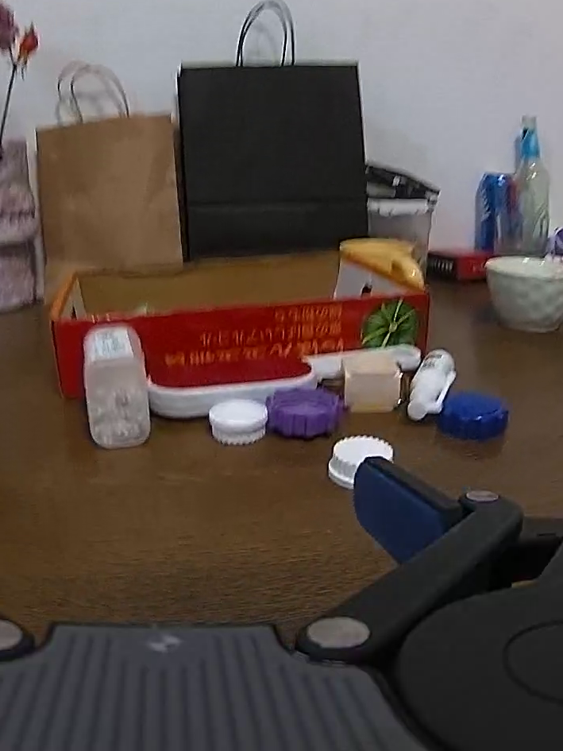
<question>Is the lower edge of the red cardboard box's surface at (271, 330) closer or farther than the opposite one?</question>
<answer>Farther</answer>
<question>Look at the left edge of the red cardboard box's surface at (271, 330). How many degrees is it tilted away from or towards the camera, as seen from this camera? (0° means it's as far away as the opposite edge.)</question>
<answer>15° towards the camera</answer>
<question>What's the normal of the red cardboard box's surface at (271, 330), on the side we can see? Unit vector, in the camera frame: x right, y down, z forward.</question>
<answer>x=0.27, y=0.34, z=-0.90</answer>
